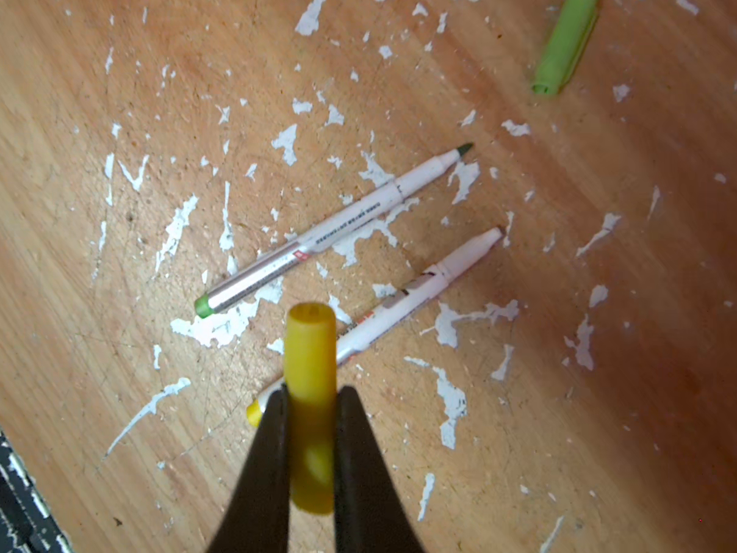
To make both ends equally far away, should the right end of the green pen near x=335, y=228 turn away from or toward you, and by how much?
turn it 5 degrees away from me
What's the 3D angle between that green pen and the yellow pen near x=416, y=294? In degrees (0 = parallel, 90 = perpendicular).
7 degrees
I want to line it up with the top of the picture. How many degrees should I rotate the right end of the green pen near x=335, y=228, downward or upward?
turn it 31 degrees down
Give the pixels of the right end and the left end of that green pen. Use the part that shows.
x=472, y=146 and x=196, y=312
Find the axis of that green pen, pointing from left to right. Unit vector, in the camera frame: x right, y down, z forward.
x=0.87, y=-0.48, z=-0.06
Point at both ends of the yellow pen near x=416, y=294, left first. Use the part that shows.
x=334, y=357 and x=501, y=229
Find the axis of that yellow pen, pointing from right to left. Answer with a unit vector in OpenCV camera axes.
x=-0.81, y=0.58, z=0.03
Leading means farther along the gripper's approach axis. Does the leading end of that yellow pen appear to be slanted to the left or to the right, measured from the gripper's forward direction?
right
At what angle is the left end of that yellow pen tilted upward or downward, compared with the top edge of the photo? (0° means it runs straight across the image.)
37 degrees down
